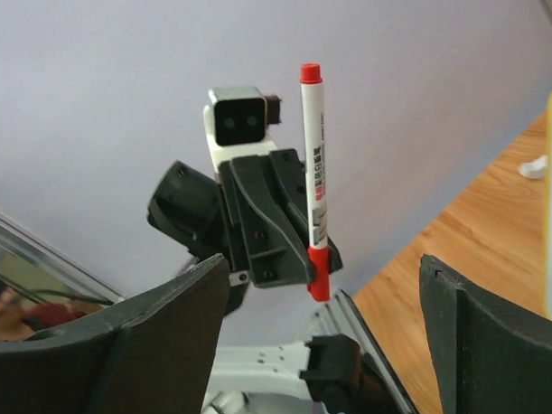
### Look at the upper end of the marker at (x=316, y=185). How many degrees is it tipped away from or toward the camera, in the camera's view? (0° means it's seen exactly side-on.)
Toward the camera by 29 deg.

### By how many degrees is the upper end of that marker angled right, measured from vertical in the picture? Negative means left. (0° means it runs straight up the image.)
-3

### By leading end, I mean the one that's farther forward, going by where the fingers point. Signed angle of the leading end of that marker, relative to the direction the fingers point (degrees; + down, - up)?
-71

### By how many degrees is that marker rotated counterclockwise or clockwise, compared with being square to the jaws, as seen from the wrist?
Counterclockwise by 1 deg.

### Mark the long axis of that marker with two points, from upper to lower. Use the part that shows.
(x=310, y=63) and (x=322, y=301)

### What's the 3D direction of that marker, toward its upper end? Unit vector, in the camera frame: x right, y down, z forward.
(-0.09, -0.87, -0.49)

